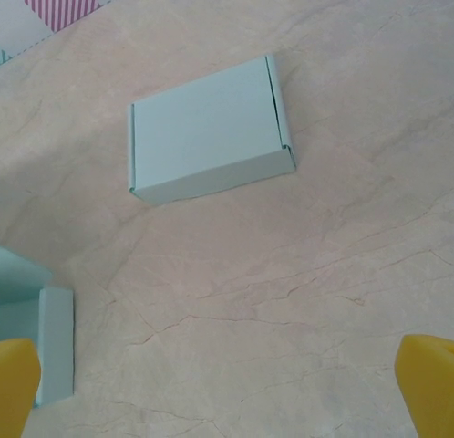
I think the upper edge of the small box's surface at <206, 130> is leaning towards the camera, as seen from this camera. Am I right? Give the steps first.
Normal (right, down, forward): x=-0.33, y=-0.29, z=-0.90
Result: Nope.

